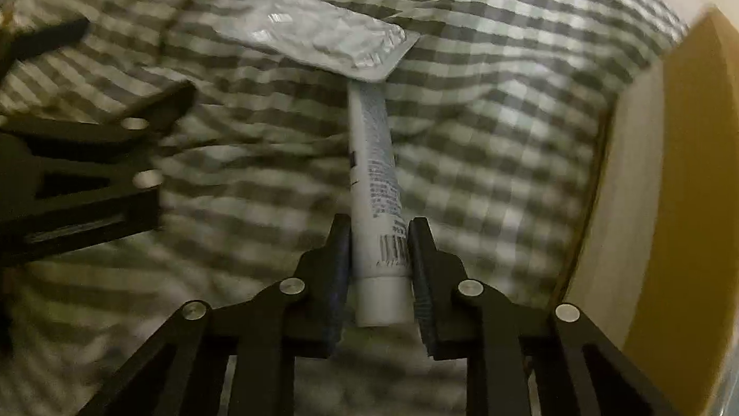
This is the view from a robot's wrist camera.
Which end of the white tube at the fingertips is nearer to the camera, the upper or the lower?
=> The lower end.
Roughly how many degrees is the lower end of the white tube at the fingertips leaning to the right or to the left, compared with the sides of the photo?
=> To the right by 4 degrees.
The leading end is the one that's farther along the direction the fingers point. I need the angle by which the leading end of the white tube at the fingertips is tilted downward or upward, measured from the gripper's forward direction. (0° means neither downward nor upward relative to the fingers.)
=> Upward by 34 degrees.
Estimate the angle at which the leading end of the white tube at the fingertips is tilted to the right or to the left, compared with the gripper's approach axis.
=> To the left by 5 degrees.
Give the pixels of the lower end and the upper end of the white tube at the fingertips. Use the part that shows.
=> (385, 326) and (367, 80)
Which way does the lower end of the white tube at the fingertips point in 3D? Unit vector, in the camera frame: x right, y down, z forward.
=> x=0.05, y=0.87, z=-0.50
